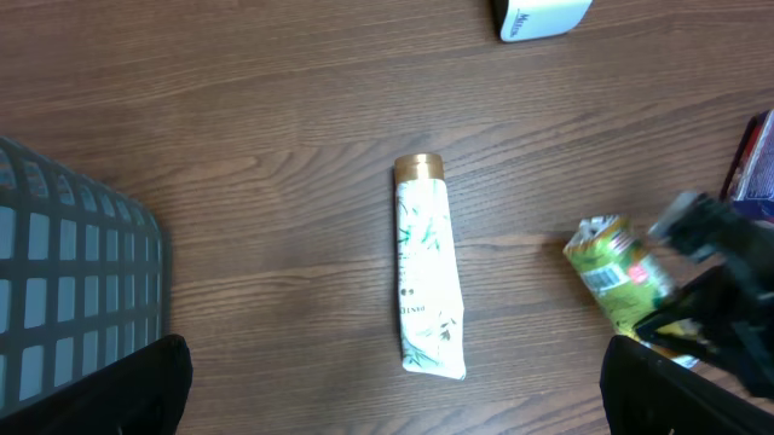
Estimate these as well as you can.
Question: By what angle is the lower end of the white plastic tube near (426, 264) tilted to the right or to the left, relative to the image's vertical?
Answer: Right by 5°.

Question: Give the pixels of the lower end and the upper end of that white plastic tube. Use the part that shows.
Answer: (436, 380) and (416, 155)

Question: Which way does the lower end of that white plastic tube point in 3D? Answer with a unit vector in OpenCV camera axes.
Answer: (0.07, 0.99, -0.15)

